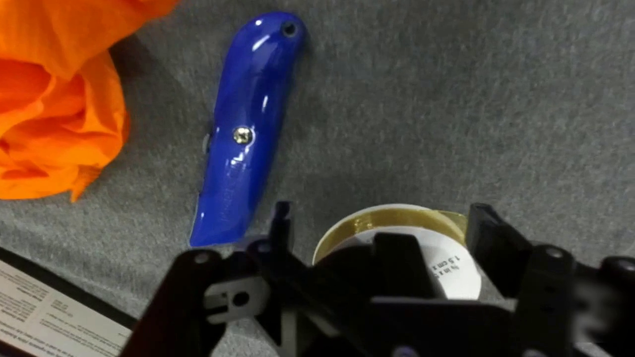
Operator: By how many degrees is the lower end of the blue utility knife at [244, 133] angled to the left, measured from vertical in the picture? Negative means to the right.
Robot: 12
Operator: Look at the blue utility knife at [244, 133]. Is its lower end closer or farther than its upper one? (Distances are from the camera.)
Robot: Farther
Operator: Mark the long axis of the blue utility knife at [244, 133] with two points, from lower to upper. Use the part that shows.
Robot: [220, 251] and [270, 7]
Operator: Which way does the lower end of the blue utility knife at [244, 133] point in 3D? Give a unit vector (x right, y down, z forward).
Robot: x=-0.28, y=0.83, z=0.48
